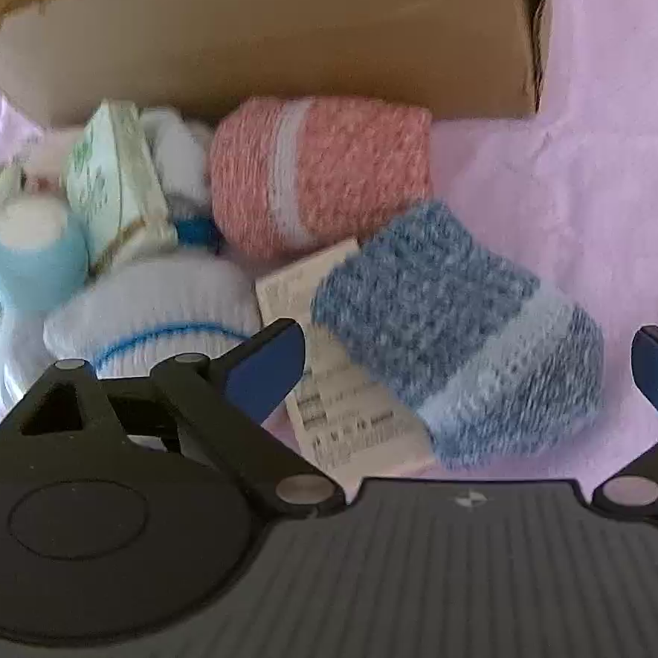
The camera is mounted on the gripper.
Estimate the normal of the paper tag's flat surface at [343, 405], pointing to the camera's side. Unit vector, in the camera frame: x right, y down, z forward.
(-0.39, -0.26, -0.88)
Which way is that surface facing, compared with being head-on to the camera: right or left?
left
